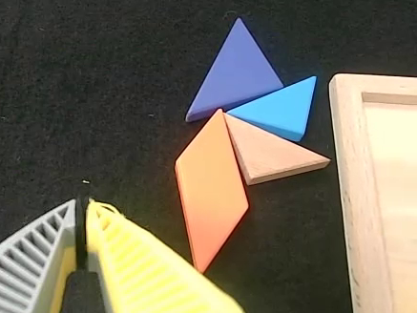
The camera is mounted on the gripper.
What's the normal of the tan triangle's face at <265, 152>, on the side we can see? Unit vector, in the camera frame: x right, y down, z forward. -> [0.16, -0.44, -0.88]
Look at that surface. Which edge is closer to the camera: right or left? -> Left
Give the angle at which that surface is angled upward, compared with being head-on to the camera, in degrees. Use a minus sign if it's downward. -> 28
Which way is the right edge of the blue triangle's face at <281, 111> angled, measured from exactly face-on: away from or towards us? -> Away
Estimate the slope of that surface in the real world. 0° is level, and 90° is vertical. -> 1°
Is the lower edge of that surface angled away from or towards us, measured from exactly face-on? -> Towards
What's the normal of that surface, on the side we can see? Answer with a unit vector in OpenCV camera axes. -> [0.11, -0.46, -0.88]
